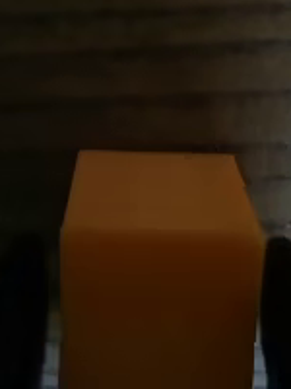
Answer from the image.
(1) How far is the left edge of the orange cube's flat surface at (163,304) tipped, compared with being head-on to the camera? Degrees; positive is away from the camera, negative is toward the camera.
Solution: -6
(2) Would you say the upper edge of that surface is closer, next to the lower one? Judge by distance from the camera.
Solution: yep
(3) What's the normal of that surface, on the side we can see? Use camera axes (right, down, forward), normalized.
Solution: x=0.07, y=0.34, z=-0.94
